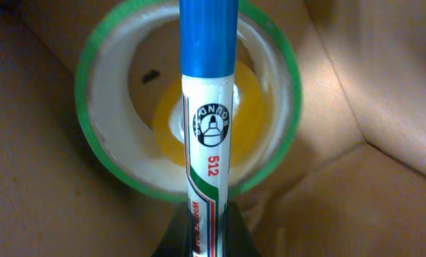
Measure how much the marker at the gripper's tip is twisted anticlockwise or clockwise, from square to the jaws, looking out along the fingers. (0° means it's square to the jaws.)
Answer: 0°
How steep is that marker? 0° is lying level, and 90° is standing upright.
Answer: 1°
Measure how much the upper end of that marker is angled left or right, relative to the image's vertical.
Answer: 0°
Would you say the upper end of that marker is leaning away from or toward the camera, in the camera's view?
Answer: toward
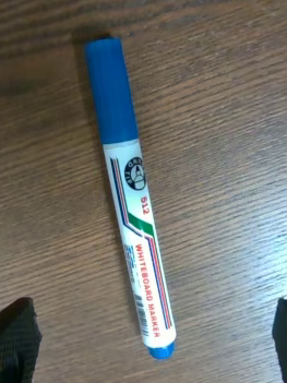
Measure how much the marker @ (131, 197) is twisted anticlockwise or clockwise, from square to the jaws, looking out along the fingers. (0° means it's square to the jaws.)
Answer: anticlockwise by 11°
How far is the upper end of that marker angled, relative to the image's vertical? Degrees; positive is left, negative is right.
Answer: 12
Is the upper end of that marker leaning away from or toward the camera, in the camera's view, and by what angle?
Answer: toward by 17°
